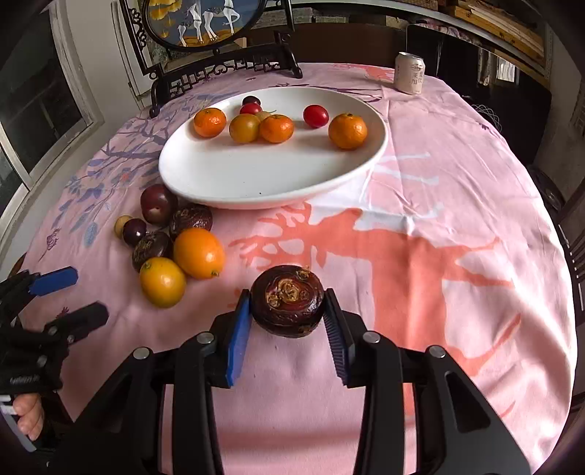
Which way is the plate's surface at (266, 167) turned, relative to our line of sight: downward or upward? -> Up
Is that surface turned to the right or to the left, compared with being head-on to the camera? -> Left
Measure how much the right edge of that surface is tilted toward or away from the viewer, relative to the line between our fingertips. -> Toward by 5 degrees
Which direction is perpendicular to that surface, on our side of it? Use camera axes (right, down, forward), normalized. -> x=-0.08, y=-0.55, z=-0.83
